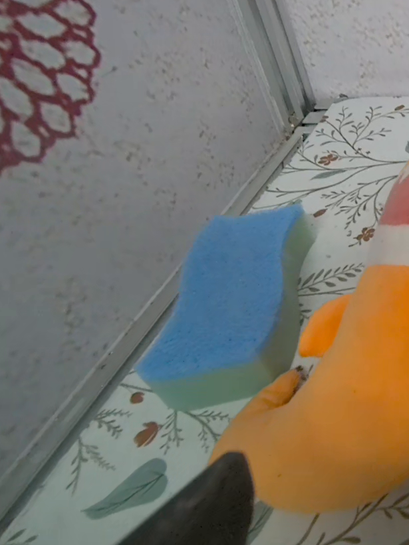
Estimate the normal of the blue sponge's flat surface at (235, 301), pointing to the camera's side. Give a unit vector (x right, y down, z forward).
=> x=-0.41, y=-0.70, z=-0.58
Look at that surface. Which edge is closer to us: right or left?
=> right
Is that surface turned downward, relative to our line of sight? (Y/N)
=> N
